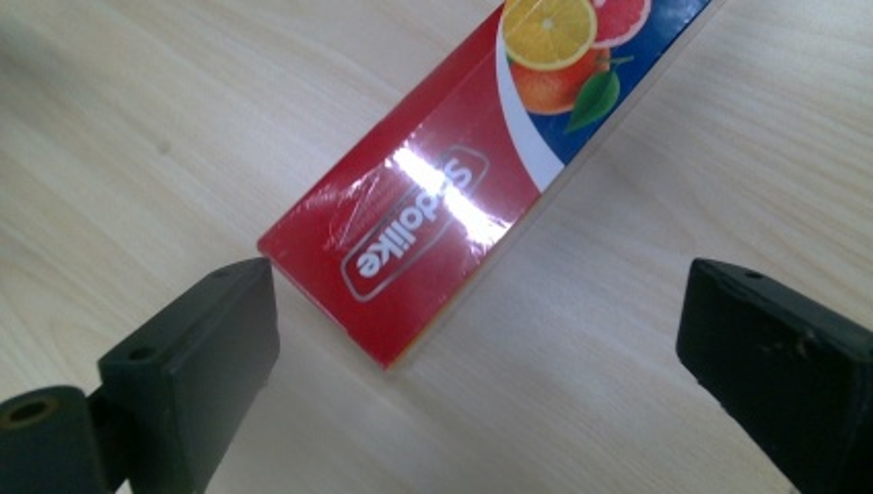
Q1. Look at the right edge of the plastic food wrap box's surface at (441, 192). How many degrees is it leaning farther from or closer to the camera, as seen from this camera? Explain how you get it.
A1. Normal (right, down, forward): [-0.11, -0.17, -0.98]
Result: Closer by 6 degrees.

